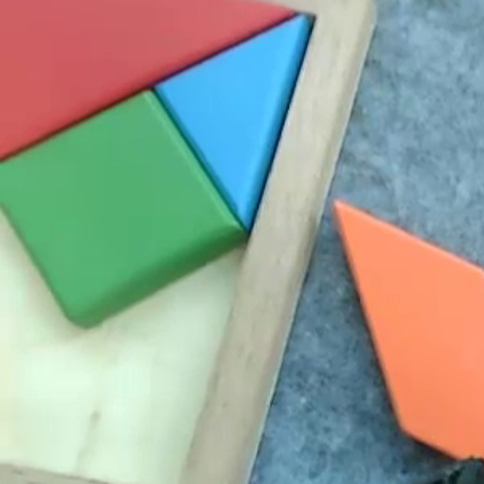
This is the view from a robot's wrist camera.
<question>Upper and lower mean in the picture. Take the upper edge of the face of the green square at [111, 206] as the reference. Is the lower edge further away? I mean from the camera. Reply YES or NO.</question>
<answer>NO</answer>
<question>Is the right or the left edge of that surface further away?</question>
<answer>Left.</answer>
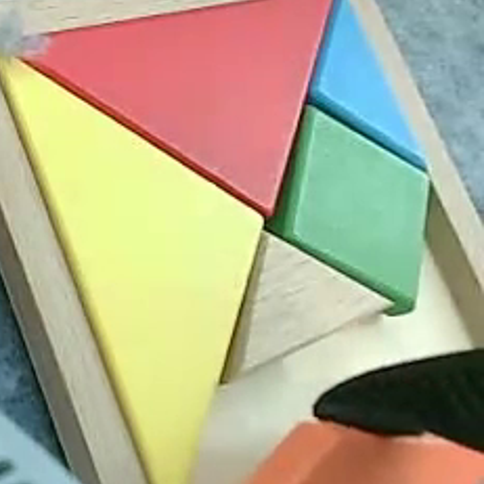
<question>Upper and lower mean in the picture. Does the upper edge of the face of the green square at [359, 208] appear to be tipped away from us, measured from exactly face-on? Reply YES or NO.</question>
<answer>YES</answer>
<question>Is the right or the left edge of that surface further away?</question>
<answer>Right.</answer>
